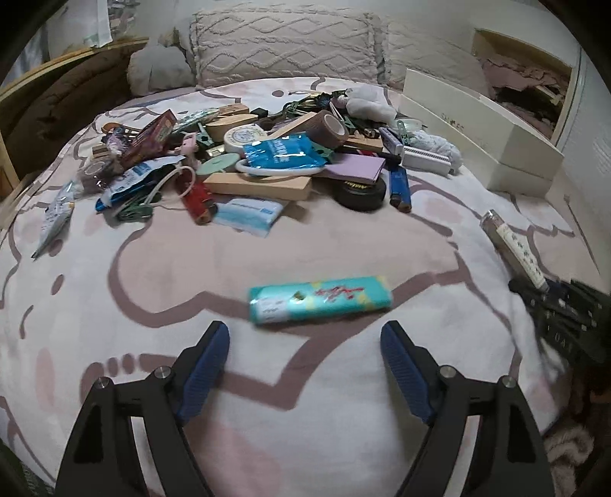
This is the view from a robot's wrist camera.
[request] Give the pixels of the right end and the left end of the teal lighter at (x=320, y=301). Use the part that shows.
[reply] (x=391, y=291) and (x=248, y=308)
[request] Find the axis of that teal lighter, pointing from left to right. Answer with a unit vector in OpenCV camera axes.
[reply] x=0.99, y=-0.08, z=0.14
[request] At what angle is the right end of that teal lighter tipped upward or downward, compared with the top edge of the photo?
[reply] up by 7 degrees
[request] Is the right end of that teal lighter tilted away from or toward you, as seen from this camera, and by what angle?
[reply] away by 12 degrees
